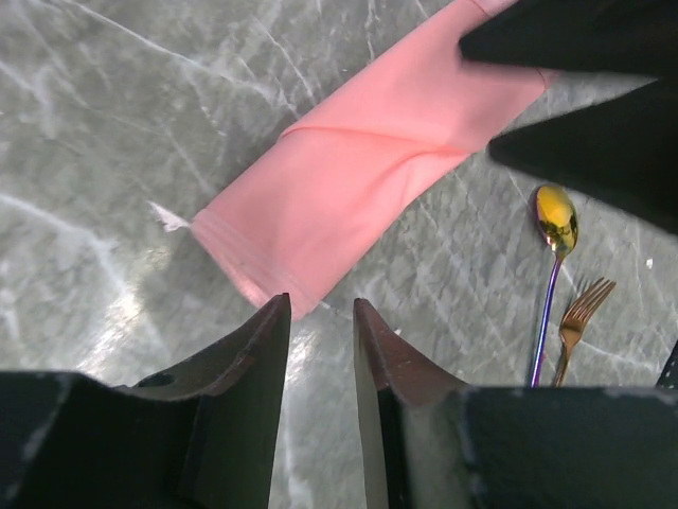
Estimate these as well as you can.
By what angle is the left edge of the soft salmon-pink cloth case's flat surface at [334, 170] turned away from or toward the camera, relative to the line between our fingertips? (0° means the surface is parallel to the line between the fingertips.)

17 degrees toward

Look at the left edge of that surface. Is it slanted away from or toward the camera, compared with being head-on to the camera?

toward

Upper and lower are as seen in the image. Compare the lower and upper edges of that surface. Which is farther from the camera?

upper

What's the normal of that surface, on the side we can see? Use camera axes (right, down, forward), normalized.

x=0.29, y=-0.10, z=-0.95

